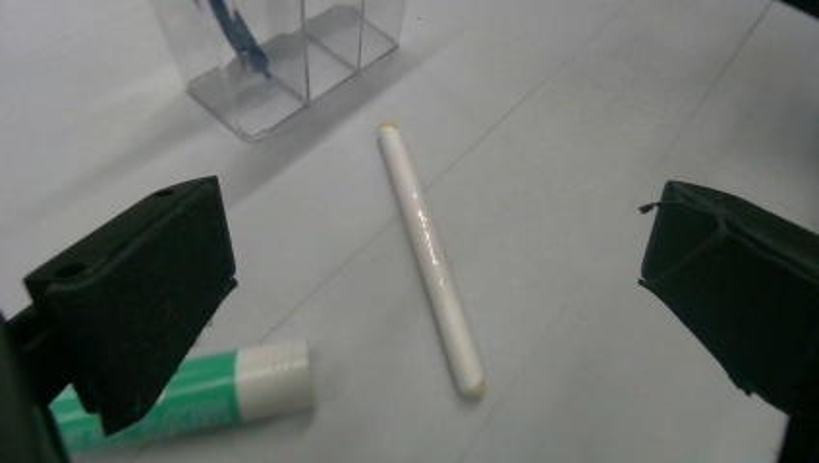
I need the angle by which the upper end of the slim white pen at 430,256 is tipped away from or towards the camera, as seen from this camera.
Away by 25°
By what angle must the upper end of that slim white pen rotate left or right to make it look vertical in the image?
Turn it right by 18°
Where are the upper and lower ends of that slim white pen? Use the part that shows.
386,122 and 477,397
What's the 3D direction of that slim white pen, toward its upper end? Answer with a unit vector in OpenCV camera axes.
[-0.27, -0.86, 0.44]
